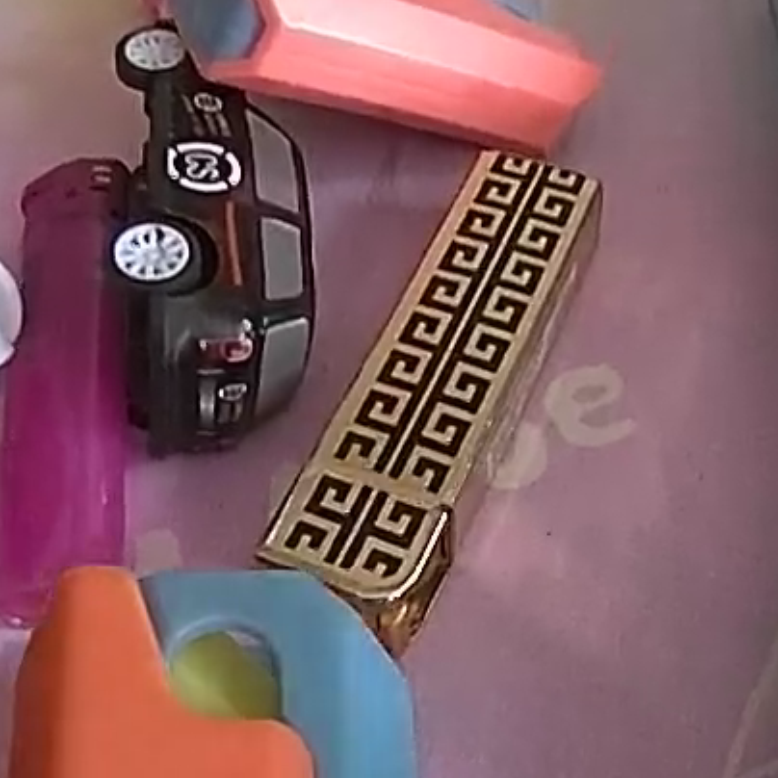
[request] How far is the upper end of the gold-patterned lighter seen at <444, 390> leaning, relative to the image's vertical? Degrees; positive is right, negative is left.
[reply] 25
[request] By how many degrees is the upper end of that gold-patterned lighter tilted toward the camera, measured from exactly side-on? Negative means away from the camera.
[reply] -35
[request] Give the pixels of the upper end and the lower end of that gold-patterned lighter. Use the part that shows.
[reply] <549, 157> and <333, 622>
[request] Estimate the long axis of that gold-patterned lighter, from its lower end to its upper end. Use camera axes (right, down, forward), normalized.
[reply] [0.38, -0.76, 0.53]
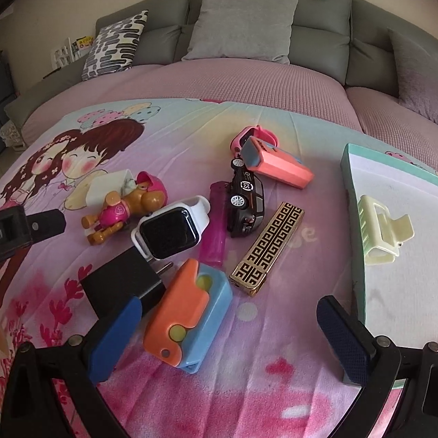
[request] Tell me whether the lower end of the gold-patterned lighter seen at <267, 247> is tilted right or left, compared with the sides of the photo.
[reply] left
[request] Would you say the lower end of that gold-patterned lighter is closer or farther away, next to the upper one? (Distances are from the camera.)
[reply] closer
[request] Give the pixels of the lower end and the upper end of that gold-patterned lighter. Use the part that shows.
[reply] <239, 289> and <294, 204>
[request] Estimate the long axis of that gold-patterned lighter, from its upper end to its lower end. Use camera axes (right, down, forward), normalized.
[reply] [-0.59, 0.68, -0.43]
